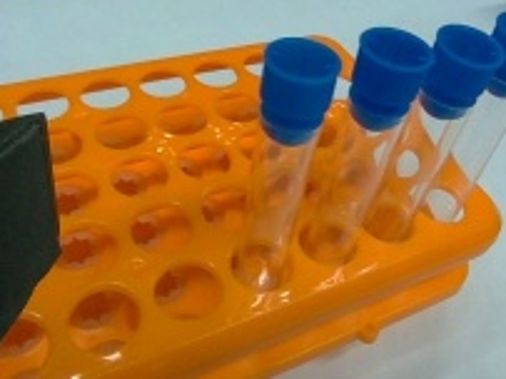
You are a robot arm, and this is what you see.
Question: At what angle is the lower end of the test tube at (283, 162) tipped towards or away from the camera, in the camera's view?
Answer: 54° away from the camera

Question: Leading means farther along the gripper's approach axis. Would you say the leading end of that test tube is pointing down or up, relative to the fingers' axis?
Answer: down

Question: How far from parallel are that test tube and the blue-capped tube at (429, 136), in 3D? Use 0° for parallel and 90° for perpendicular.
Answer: 2°

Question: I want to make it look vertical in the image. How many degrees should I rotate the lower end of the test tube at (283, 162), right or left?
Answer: turn it 12° right

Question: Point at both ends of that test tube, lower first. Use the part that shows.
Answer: (256, 289) and (309, 39)

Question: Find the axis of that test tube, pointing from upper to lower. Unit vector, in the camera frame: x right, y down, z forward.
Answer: x=-0.09, y=0.58, z=0.81

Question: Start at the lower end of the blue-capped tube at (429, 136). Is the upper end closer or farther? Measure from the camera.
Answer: closer

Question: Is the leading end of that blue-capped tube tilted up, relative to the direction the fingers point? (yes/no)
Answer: no

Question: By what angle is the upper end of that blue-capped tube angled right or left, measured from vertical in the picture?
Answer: 25° right

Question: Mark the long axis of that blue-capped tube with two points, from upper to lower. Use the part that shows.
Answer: (479, 30) and (381, 239)

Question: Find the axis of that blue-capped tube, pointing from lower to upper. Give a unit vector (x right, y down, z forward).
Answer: x=0.09, y=-0.61, z=-0.79

